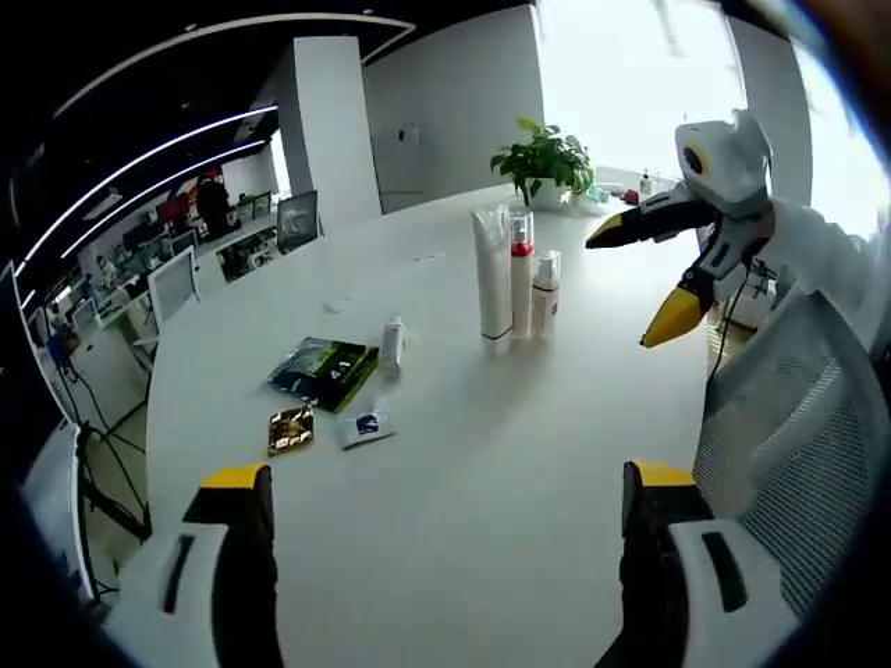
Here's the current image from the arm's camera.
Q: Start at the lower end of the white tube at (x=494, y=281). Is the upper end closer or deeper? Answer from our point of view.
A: Closer
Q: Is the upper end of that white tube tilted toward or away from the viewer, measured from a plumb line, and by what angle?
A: 1 degree away
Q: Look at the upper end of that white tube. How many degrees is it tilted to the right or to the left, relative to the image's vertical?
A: 3 degrees left
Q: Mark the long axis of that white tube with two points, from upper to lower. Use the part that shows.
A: (x=490, y=209) and (x=496, y=354)
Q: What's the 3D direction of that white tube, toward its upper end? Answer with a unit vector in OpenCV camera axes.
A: (-0.12, -0.82, -0.56)
